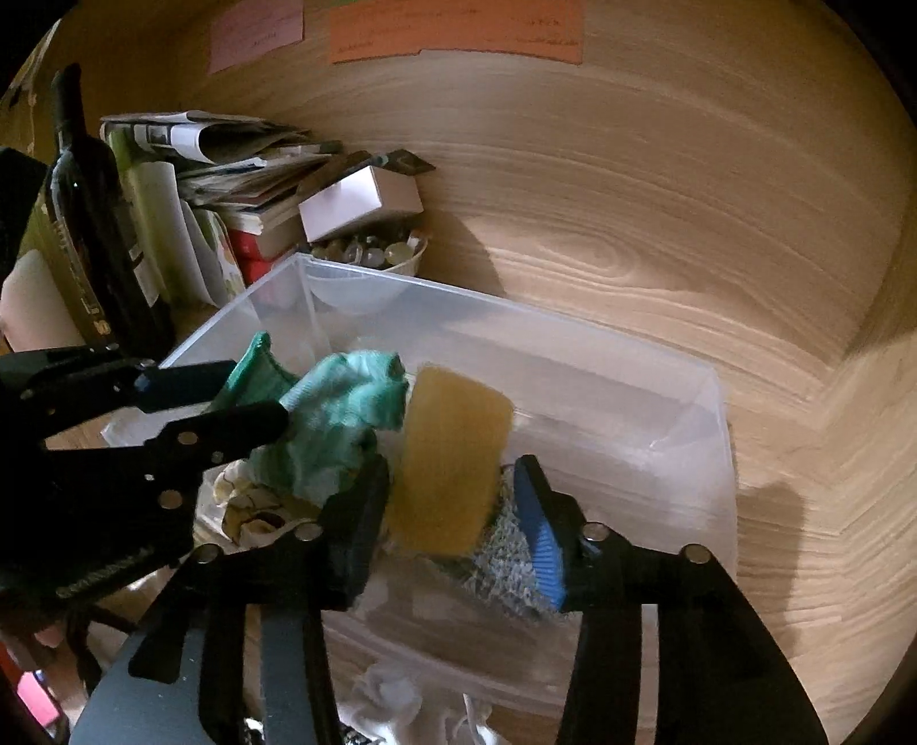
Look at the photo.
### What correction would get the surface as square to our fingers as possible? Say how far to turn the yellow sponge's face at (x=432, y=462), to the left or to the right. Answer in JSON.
{"turn": "left", "degrees": 3}

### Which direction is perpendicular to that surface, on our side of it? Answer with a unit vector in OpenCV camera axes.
x=0.08, y=-0.37, z=-0.93

